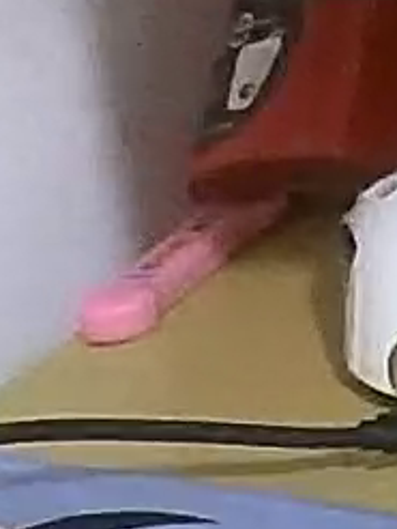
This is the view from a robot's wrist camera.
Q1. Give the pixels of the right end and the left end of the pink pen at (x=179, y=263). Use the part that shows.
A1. (x=281, y=194) and (x=81, y=338)

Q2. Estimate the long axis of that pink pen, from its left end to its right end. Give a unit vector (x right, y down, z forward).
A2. (0.52, -0.37, 0.77)

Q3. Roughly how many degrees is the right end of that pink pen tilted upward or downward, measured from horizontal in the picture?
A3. Up by 36°.

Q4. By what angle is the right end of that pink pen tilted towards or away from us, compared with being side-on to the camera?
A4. Away by 50°.

